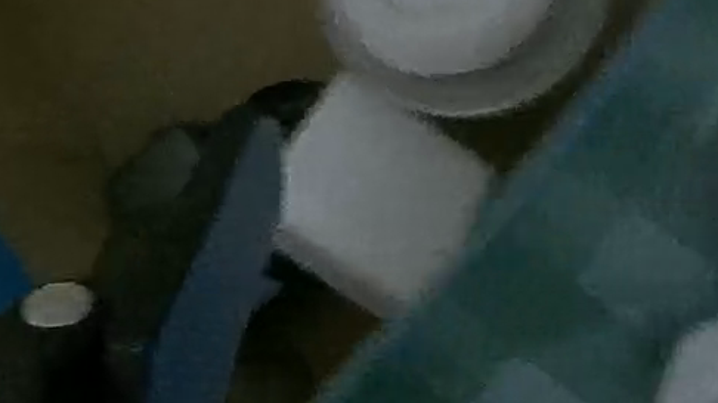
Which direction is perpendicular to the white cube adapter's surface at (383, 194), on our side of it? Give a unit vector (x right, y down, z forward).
[0.27, -0.22, -0.94]

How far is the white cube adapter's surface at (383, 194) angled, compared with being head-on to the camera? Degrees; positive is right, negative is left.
18

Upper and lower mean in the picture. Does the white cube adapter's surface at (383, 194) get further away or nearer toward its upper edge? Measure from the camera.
further away

